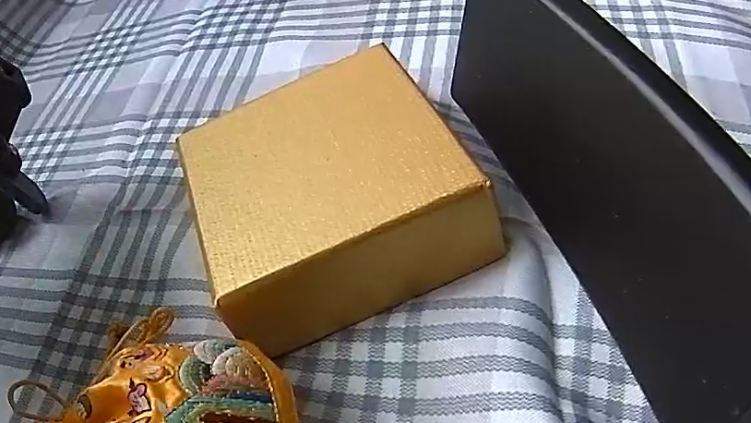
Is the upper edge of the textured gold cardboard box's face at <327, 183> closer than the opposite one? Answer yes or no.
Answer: No.
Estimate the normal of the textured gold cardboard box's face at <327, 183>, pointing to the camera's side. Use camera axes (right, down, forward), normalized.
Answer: [-0.26, -0.65, -0.71]
